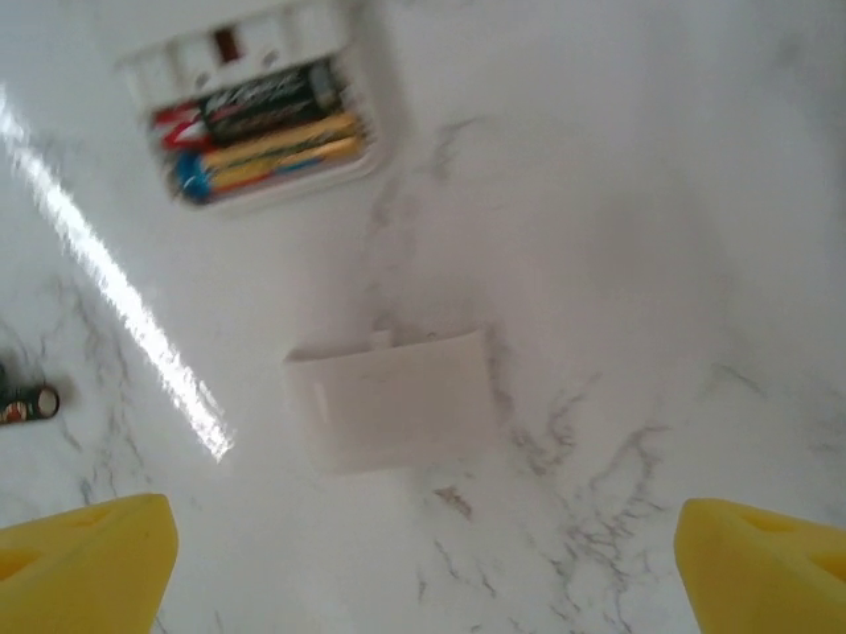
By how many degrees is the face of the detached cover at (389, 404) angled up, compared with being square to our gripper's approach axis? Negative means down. 9
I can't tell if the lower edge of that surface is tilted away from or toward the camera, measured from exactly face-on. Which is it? away
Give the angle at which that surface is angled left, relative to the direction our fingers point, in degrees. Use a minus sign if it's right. -1
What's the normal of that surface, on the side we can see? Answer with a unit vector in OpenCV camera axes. (0.01, 0.26, -0.97)
